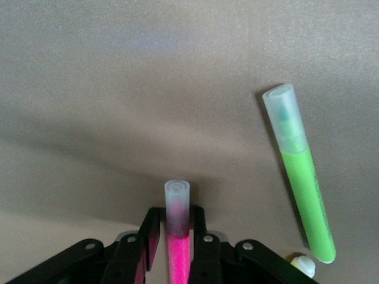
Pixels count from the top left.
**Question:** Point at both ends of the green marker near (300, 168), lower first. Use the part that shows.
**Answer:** (327, 263) and (276, 86)

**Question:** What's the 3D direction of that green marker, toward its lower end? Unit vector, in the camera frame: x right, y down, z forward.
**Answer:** [0.40, 0.85, 0.34]

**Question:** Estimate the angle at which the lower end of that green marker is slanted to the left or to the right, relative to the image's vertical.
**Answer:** Right by 16°.

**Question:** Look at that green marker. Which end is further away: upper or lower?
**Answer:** Lower.

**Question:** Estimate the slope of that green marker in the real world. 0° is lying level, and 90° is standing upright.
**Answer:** 2°.

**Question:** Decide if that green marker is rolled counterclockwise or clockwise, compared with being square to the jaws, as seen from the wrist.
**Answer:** CCW.

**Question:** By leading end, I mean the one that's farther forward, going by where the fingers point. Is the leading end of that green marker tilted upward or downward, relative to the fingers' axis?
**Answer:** Down.

